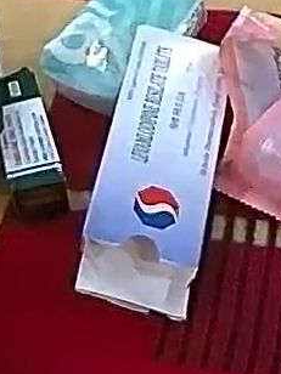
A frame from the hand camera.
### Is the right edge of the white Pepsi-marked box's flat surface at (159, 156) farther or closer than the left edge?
Farther.

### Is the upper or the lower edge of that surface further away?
The upper edge.

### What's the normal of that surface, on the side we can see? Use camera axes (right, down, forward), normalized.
(0.27, -0.42, -0.87)

